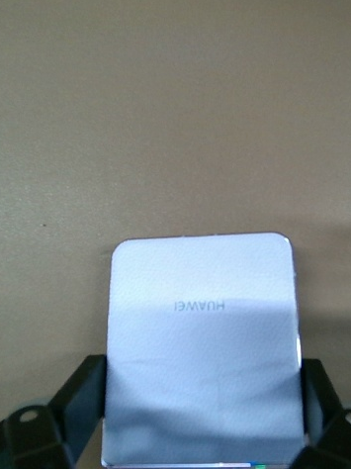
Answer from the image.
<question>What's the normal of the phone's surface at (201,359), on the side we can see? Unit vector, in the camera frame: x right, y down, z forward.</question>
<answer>[-0.21, -0.31, -0.93]</answer>
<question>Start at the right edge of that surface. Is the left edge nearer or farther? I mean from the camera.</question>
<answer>Farther</answer>
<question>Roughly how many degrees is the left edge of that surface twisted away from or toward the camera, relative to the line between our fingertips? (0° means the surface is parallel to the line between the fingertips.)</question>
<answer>Away by 4°</answer>
